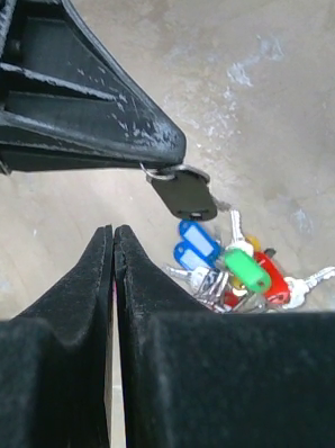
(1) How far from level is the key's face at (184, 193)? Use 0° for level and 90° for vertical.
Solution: 63 degrees.
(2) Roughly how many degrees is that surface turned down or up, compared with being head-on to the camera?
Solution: Down by 46 degrees.
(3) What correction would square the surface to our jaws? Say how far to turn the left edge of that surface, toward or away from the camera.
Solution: Turn it toward the camera by 1 degree.
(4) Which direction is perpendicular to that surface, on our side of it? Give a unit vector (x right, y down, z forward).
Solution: [0.06, 0.76, -0.65]
